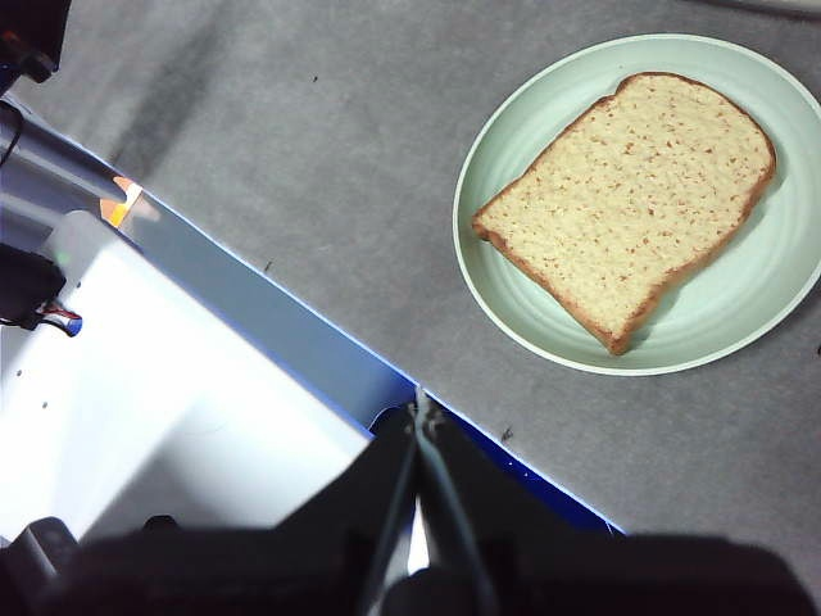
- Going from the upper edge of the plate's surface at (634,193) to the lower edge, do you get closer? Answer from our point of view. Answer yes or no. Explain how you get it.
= Normal (right, down, forward): x=-0.35, y=-0.25, z=-0.90
Result: yes
